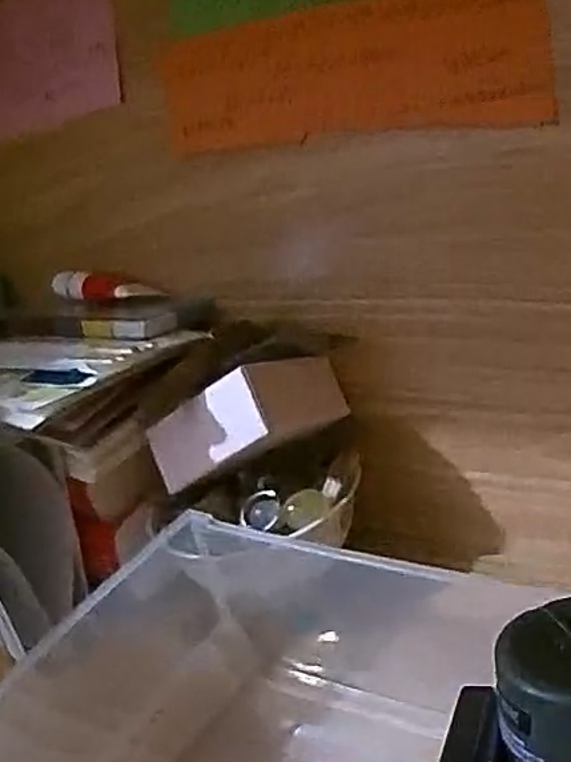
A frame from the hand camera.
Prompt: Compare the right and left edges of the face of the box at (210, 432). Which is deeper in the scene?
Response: left

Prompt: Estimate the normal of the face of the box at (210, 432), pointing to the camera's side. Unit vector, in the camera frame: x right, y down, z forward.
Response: [-0.57, 0.11, -0.81]

